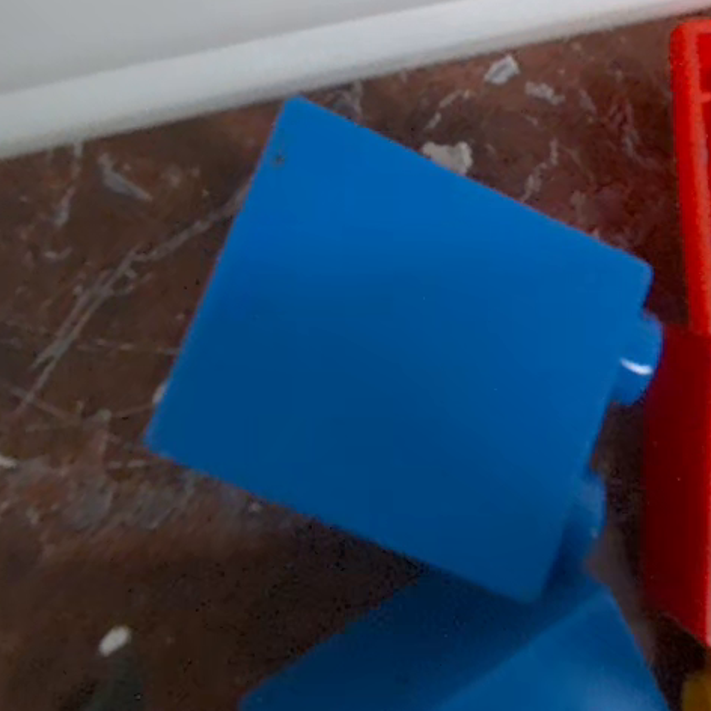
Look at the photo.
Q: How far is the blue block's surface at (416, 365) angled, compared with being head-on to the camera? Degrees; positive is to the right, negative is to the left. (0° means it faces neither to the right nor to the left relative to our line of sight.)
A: 10
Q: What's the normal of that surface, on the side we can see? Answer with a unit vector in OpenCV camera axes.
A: [0.11, 0.10, -0.99]
